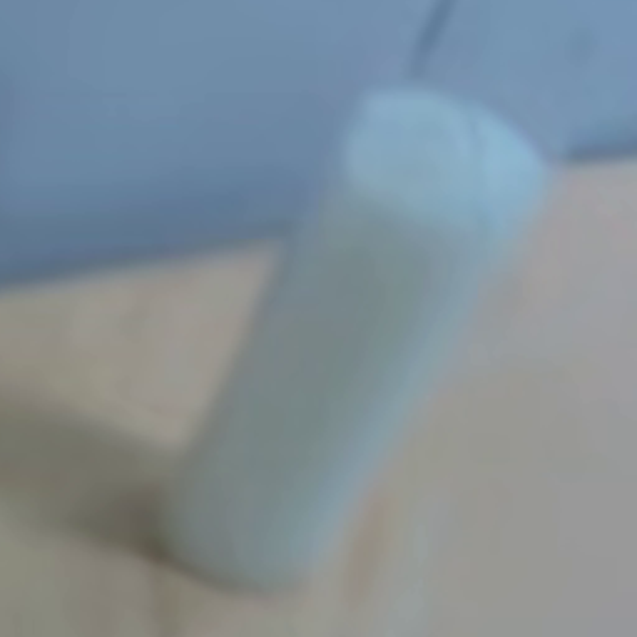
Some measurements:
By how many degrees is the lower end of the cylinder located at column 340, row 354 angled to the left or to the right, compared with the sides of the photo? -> 29 degrees left
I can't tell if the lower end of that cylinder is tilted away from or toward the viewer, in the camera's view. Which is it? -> away
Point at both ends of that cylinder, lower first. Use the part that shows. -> column 213, row 580 and column 479, row 107
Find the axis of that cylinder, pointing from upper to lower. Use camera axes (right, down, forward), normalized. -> x=-0.35, y=0.70, z=0.62
